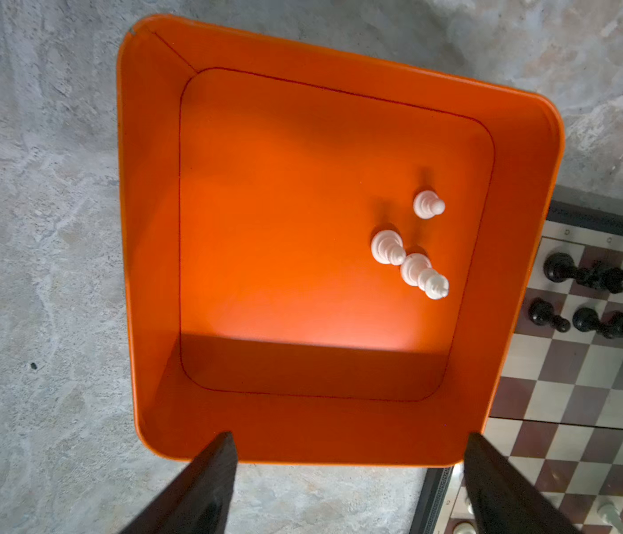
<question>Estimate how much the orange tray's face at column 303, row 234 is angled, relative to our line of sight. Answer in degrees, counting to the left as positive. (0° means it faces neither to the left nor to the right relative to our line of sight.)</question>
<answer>3</answer>
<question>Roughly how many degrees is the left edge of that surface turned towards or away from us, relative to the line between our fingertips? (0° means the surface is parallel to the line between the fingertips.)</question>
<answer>5° towards</answer>
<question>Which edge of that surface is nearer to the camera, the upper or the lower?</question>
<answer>upper</answer>
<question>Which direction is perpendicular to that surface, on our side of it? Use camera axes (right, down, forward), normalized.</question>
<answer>[-0.02, 0.25, -0.97]</answer>
